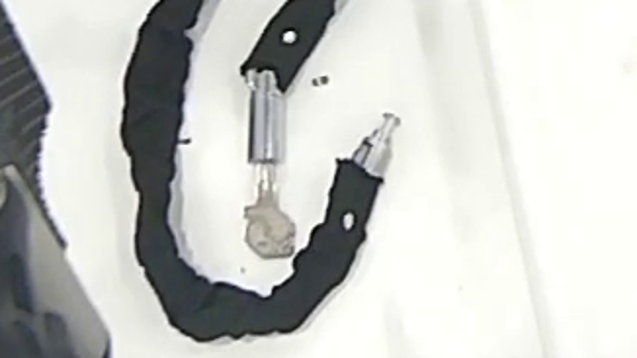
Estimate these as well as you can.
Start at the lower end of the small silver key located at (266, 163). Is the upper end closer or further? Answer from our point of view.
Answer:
Further.
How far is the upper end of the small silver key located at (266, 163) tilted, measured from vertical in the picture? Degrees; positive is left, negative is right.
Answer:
1
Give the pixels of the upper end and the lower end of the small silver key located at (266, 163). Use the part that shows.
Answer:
(265, 71) and (267, 260)
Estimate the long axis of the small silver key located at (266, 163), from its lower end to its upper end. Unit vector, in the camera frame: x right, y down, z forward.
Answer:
[-0.06, -0.99, 0.13]
